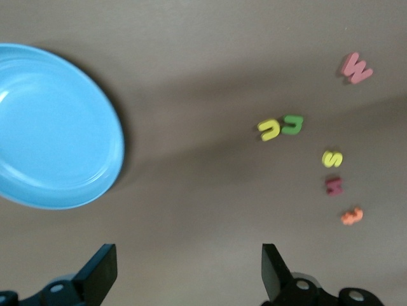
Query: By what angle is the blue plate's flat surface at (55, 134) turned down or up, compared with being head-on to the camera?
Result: 23° down
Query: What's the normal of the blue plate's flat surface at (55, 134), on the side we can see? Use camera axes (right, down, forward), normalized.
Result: (0.01, 0.40, -0.92)
